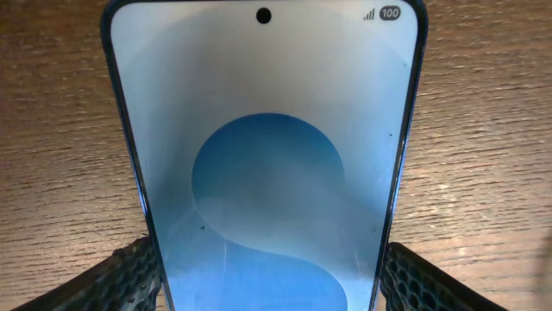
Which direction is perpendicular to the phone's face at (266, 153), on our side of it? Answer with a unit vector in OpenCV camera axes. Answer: [0.01, 0.38, -0.92]
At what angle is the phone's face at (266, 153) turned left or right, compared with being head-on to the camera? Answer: left by 2°
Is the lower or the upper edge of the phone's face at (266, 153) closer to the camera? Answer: the upper edge
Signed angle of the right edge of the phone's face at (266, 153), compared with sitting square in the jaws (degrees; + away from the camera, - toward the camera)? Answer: 1
